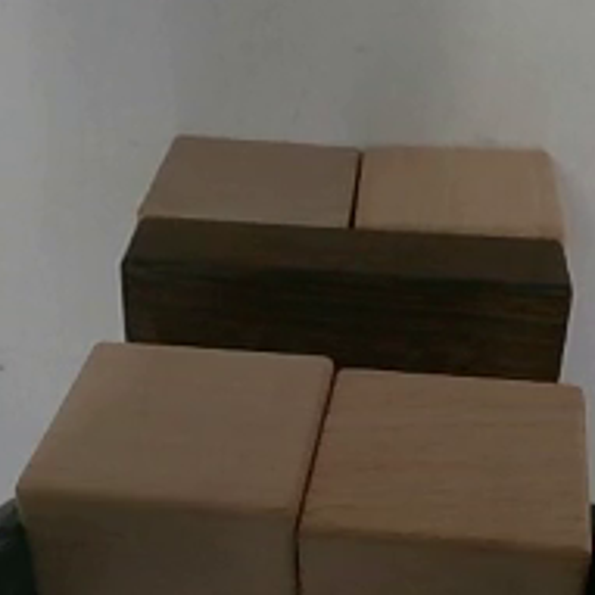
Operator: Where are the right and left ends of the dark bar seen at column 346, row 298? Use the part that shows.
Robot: column 570, row 308 and column 121, row 287
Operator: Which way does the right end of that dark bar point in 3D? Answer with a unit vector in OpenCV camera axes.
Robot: (1.00, 0.05, -0.06)
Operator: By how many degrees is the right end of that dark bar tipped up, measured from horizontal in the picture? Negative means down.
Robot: -3
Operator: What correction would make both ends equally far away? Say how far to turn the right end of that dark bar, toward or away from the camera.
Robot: turn it away from the camera by 1 degree
